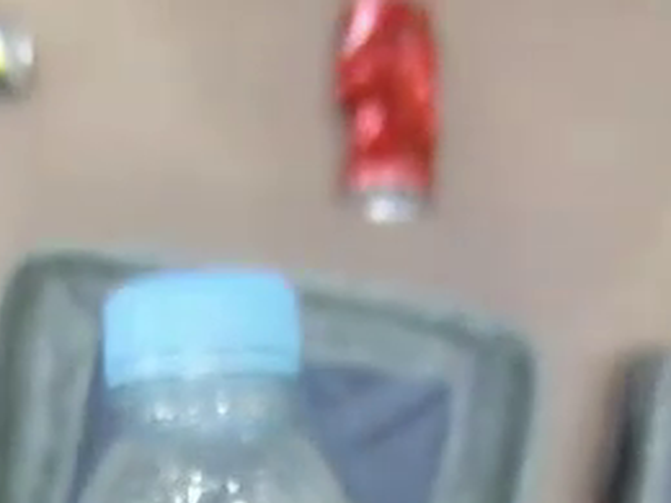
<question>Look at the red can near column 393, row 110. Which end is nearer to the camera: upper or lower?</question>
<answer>Lower</answer>
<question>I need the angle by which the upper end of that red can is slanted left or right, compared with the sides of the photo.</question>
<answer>Left by 1 degree</answer>
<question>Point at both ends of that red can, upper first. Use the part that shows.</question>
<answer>column 390, row 0 and column 395, row 221</answer>
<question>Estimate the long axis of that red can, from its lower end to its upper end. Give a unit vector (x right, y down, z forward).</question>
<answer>x=0.02, y=-0.97, z=0.24</answer>
